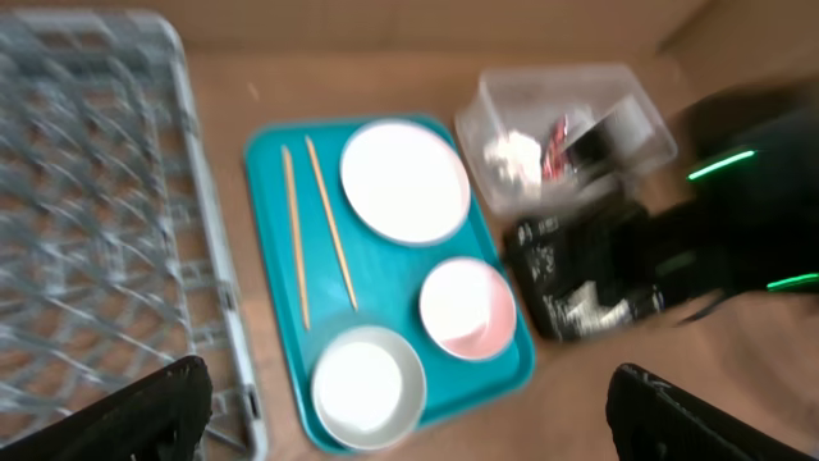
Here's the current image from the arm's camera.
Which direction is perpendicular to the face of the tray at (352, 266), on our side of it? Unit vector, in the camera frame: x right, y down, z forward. [0.30, -0.39, -0.87]
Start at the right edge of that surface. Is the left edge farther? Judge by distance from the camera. No.
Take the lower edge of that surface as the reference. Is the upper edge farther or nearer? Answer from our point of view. Farther.
